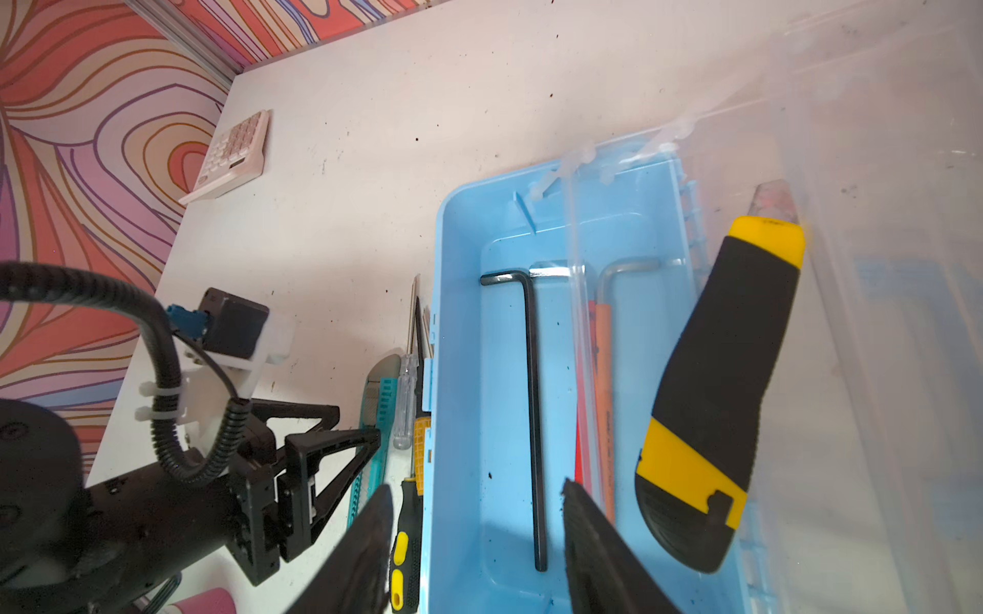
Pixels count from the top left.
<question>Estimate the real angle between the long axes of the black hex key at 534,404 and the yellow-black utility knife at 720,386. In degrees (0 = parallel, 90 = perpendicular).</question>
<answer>25°</answer>
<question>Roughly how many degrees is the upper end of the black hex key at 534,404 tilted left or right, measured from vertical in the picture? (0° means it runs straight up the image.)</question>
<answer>Left by 2°</answer>
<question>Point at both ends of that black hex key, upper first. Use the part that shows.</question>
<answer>528,267 and 541,572</answer>
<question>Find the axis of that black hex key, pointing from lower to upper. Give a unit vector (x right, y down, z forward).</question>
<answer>(-0.01, -0.96, 0.28)</answer>
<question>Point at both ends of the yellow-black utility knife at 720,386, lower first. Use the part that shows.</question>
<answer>668,555 and 772,217</answer>
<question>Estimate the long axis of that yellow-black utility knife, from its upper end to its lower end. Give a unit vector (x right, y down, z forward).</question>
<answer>(-0.40, 0.90, -0.17)</answer>
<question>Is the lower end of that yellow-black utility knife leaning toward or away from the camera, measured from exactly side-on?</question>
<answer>Toward</answer>
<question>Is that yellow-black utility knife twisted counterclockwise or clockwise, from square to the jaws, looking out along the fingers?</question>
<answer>Clockwise</answer>
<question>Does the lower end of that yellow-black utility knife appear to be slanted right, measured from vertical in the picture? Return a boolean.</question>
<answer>False</answer>
